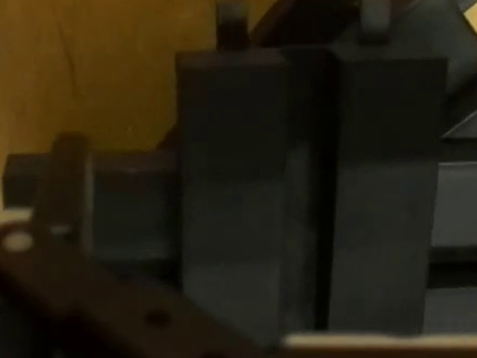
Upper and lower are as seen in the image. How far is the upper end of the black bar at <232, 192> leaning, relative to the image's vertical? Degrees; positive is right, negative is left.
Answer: -1
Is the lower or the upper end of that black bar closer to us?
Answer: the upper end
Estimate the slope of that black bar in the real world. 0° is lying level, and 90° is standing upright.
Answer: 1°
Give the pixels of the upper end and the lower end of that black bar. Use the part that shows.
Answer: <230, 51> and <235, 342>
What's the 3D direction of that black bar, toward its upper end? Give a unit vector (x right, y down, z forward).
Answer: [-0.01, -0.90, -0.44]
